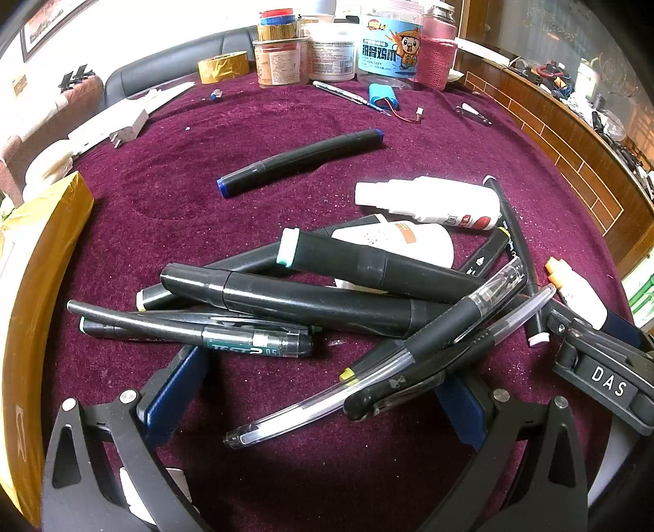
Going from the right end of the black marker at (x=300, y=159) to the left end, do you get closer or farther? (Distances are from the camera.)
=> Closer.
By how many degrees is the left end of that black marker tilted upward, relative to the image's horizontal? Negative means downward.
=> -19
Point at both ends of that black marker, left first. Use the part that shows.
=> (x=220, y=191) and (x=383, y=135)
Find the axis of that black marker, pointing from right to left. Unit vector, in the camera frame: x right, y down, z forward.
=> x=-0.86, y=0.44, z=-0.27
